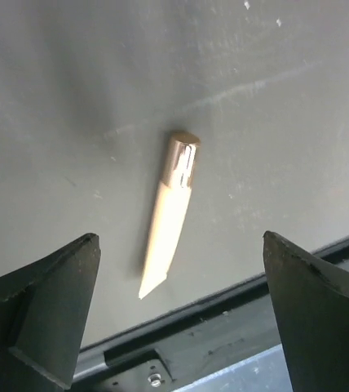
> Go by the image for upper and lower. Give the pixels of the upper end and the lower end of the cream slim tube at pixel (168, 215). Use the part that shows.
(188, 132) and (148, 300)
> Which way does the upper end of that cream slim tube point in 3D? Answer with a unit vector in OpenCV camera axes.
[0.19, -0.80, -0.57]
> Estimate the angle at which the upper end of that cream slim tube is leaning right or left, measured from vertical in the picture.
13 deg right.
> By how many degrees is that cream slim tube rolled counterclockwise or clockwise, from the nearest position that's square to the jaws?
13 deg clockwise.
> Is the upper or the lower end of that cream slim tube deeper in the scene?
The lower end.
